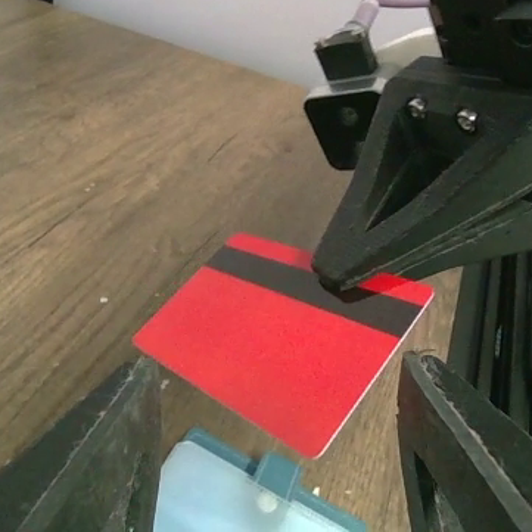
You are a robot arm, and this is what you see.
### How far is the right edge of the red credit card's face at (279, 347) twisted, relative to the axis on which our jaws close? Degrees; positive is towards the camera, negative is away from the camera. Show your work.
Normal (right, down, forward): (-0.42, -0.69, -0.59)
Line between the fingertips: (1.00, -0.01, -0.03)
Result: 24

